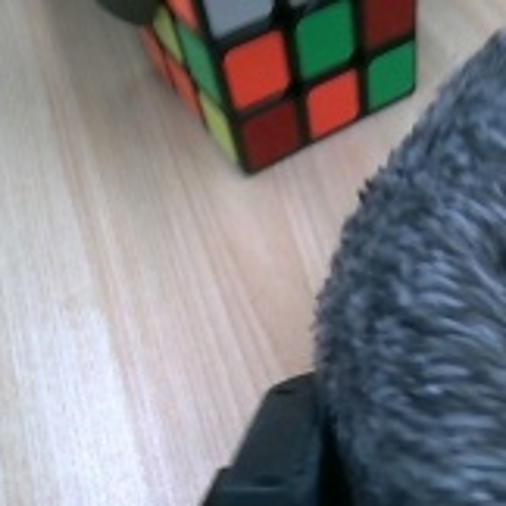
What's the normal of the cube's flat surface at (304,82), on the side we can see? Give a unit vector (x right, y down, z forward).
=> (0.45, 0.61, -0.65)
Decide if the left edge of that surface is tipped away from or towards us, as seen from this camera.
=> towards
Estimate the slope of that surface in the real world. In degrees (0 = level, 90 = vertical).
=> 88°
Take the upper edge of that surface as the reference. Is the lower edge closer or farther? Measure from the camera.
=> farther
